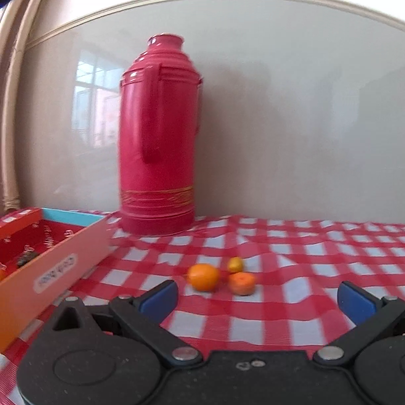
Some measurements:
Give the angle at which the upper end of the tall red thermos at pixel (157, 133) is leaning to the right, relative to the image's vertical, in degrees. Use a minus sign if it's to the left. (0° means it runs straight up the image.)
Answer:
2
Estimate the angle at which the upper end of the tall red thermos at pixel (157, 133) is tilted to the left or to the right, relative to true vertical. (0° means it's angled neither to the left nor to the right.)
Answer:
0 degrees
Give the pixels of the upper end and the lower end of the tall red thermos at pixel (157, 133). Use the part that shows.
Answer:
(166, 33) and (160, 235)
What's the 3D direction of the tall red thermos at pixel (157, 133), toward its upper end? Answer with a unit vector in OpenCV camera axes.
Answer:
(0.00, -0.96, -0.29)
